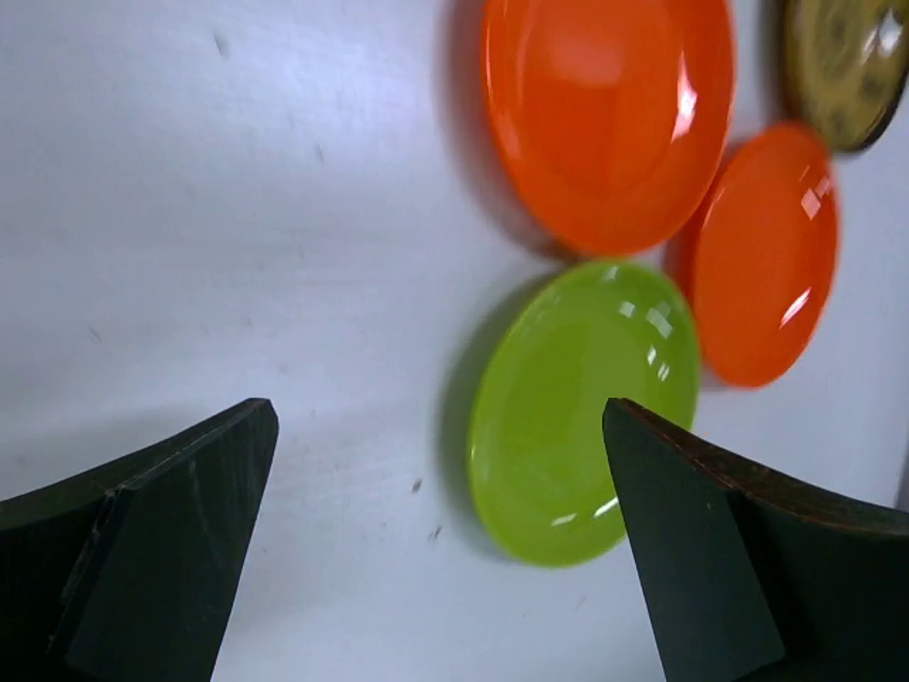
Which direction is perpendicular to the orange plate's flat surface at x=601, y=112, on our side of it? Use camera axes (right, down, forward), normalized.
(0.52, 0.17, -0.84)
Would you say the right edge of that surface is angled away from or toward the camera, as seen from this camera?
away
